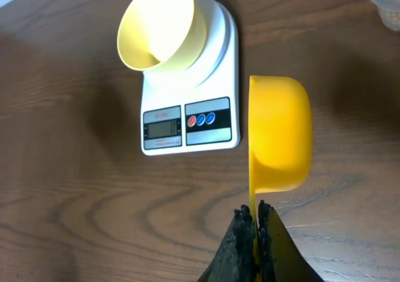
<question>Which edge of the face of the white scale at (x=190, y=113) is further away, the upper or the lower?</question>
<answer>Upper</answer>
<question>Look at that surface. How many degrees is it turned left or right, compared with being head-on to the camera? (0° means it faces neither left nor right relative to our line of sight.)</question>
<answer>Left by 37 deg</answer>
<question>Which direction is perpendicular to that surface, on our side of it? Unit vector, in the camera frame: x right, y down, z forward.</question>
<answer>x=-0.56, y=-0.09, z=-0.82</answer>
